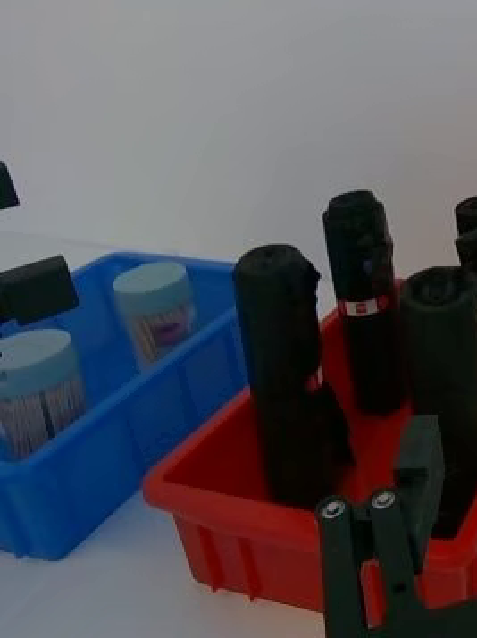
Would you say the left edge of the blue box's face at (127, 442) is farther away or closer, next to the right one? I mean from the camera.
Closer

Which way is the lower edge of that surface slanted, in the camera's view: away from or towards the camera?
Away

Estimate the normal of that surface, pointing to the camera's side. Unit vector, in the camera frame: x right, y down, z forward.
x=0.80, y=0.20, z=-0.56

